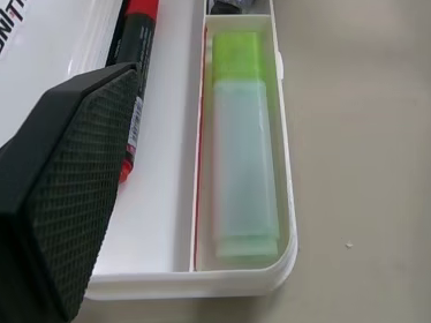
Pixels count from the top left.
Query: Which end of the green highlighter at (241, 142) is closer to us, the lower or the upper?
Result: Lower
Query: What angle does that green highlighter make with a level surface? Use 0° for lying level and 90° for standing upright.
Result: 0 deg
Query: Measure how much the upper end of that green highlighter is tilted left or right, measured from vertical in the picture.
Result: 4 deg left
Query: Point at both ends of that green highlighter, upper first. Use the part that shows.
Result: (234, 32) and (249, 263)
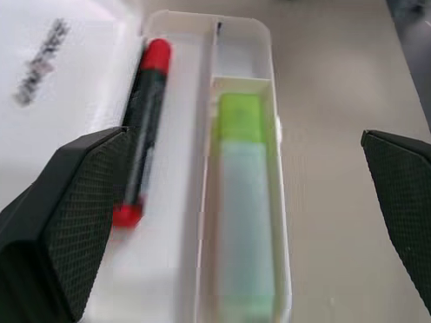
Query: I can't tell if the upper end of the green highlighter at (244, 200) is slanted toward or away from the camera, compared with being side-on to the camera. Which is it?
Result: Away
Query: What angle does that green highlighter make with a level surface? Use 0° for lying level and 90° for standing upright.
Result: 0 deg
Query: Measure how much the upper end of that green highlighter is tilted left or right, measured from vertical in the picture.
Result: 2 deg left
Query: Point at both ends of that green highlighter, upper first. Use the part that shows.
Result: (240, 93) and (248, 322)
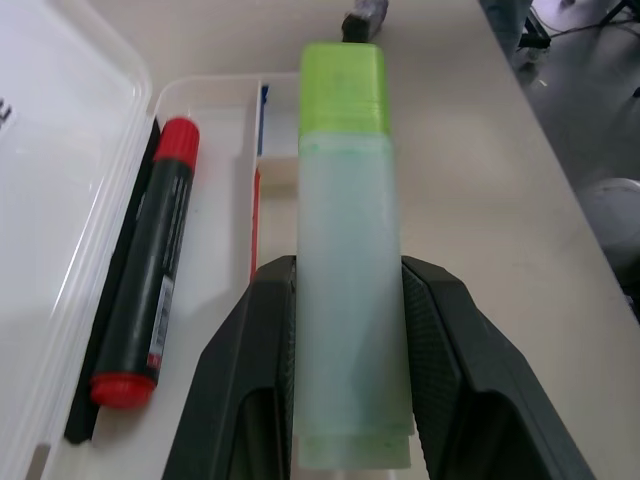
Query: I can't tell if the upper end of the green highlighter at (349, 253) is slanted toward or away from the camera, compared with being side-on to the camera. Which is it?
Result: Away
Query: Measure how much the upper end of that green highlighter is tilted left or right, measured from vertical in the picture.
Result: 1 deg left
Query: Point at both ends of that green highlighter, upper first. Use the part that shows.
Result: (345, 42) and (352, 469)
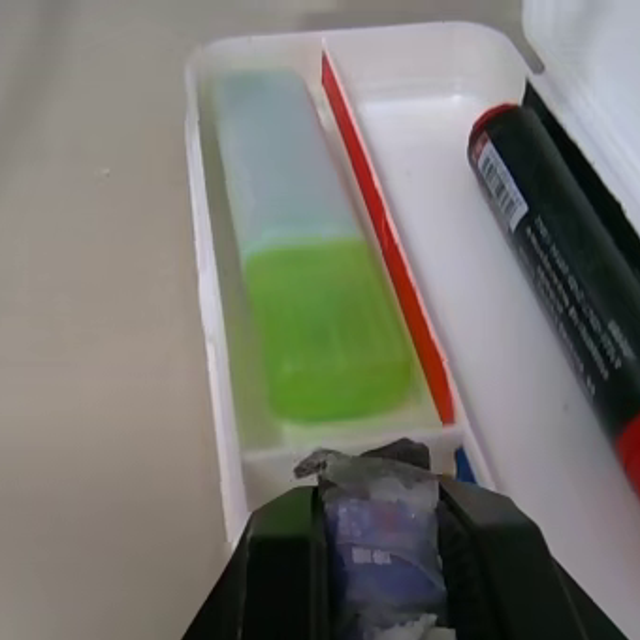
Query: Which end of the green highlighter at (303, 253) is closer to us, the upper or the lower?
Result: Lower
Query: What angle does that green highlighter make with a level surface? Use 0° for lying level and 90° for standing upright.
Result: 1 deg
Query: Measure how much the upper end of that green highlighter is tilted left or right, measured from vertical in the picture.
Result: 18 deg left
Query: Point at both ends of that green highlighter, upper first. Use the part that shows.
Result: (243, 67) and (357, 419)
